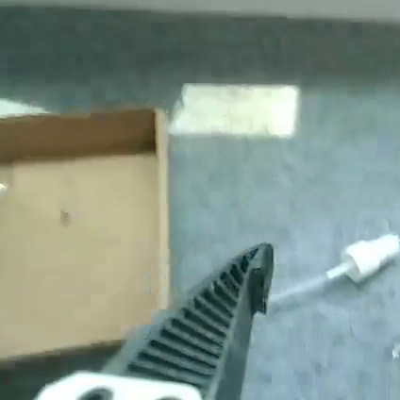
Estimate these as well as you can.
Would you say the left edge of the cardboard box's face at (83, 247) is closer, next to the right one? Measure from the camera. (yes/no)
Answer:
No.
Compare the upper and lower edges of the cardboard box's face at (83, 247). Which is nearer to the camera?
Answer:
Lower.
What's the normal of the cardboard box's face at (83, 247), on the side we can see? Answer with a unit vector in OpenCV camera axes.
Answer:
(-0.10, -0.49, -0.87)
